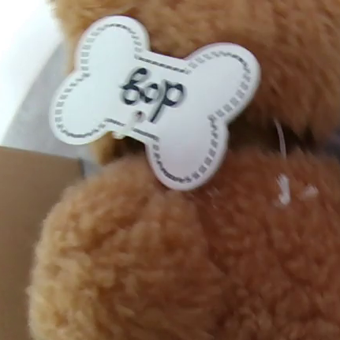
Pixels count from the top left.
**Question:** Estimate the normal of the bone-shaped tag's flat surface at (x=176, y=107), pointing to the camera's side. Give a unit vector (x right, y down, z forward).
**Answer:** x=-0.37, y=-0.06, z=-0.93

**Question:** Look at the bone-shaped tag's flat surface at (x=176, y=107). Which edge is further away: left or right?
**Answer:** Left.

